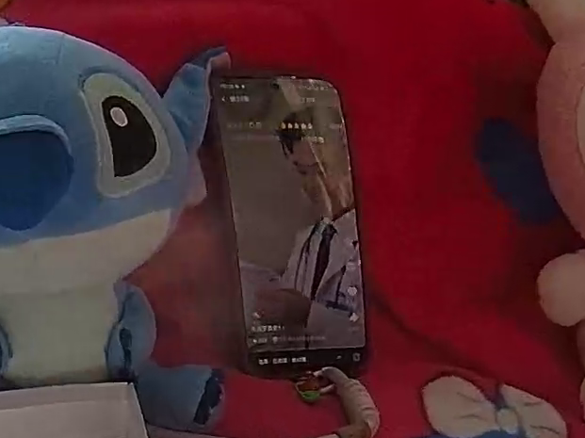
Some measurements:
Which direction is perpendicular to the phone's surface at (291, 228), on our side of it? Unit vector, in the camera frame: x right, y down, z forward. (0.32, -0.04, -0.95)
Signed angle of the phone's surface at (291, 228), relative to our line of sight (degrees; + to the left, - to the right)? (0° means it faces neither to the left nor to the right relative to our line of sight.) -19
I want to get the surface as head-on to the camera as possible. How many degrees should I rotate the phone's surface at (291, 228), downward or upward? turn it down by 2 deg
